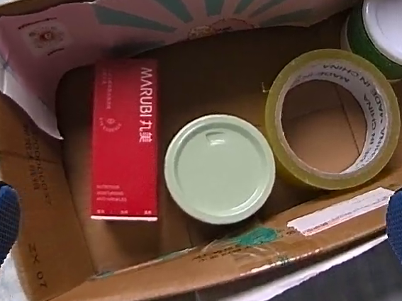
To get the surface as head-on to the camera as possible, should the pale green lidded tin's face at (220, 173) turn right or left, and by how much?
turn it left by 7°
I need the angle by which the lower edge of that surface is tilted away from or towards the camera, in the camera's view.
towards by 5°
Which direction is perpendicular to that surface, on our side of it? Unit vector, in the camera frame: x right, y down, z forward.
(0.08, -0.14, -0.99)
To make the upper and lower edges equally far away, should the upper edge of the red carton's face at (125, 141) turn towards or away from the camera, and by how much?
turn it towards the camera by 10°
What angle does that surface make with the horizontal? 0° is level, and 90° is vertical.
2°
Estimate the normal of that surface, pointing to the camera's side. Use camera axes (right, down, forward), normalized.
(-0.02, -0.15, -0.99)
